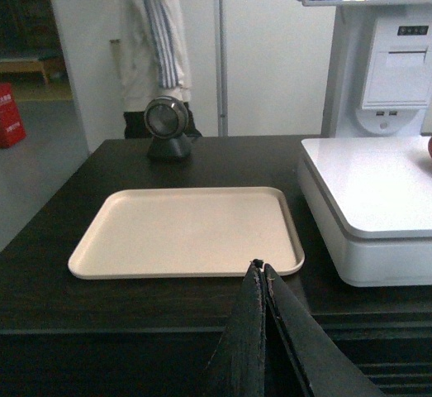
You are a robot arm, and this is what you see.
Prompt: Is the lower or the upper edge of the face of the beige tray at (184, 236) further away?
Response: upper

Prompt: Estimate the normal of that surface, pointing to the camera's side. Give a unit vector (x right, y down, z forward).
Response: (-0.05, -0.87, -0.48)

